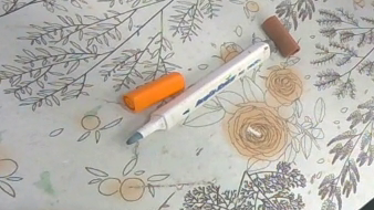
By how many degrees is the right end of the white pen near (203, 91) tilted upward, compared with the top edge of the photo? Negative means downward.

35

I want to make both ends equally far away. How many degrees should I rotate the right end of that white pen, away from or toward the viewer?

Turn it 27 deg toward the viewer

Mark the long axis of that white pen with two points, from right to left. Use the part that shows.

(270, 44) and (127, 144)

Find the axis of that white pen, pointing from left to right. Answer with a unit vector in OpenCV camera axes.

[0.71, -0.57, 0.41]

